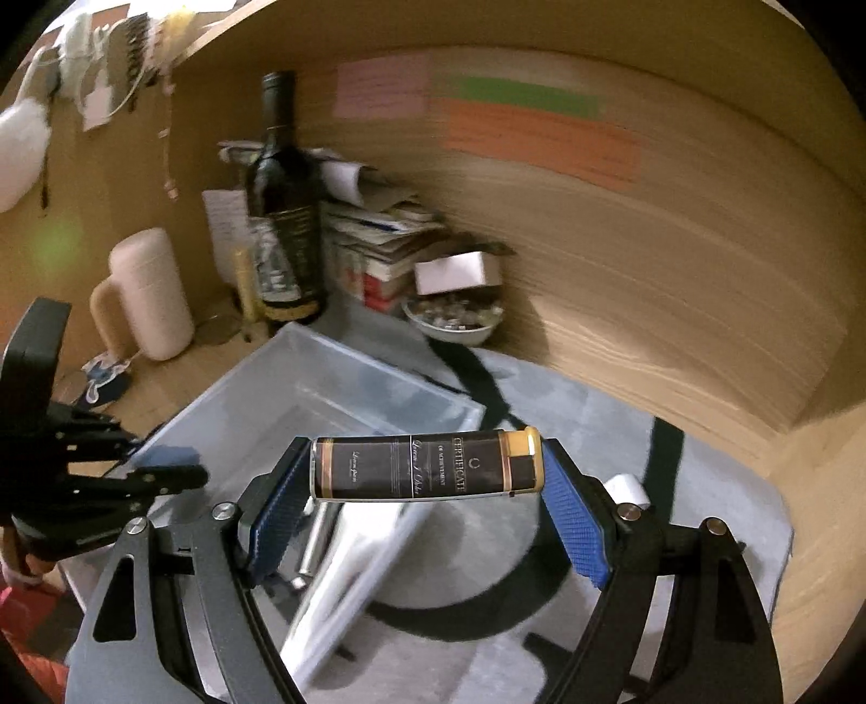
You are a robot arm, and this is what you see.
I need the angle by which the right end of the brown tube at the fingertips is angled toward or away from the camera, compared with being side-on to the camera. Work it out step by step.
Ends: right <543, 460>; left <310, 468>
Axis, left to right (right, down, forward): x=1.00, y=-0.03, z=0.05
Result: 2° away.
